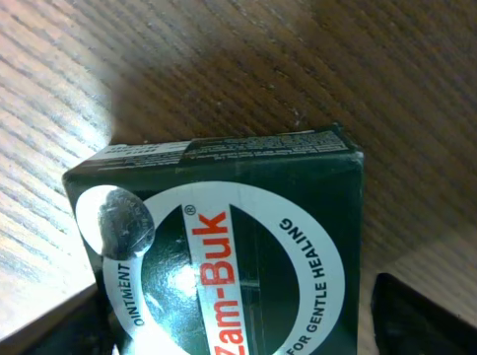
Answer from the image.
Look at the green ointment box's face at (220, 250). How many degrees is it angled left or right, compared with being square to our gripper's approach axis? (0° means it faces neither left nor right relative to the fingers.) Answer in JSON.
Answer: {"direction": "left", "degrees": 2}
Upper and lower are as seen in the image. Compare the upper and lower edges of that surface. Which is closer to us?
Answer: Upper
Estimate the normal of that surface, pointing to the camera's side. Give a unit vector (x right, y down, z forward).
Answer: x=-0.05, y=0.35, z=-0.94
